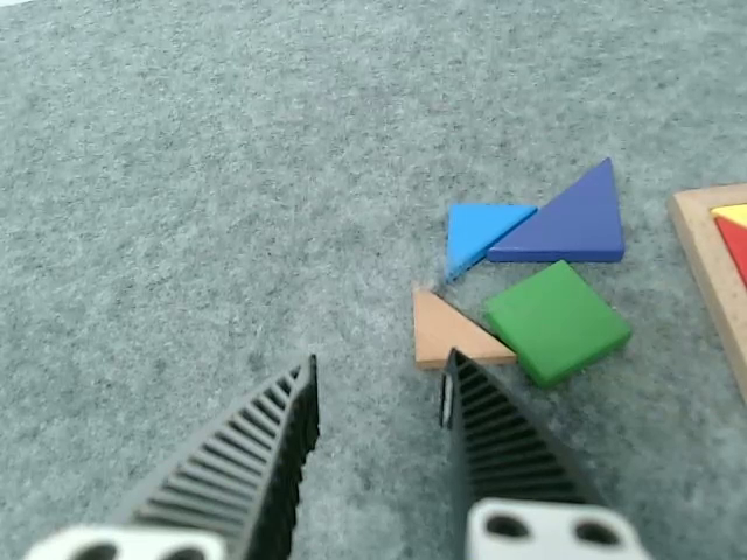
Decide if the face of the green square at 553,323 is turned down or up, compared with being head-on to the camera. up
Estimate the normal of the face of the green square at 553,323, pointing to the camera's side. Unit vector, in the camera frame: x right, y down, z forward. x=-0.09, y=-0.42, z=-0.90
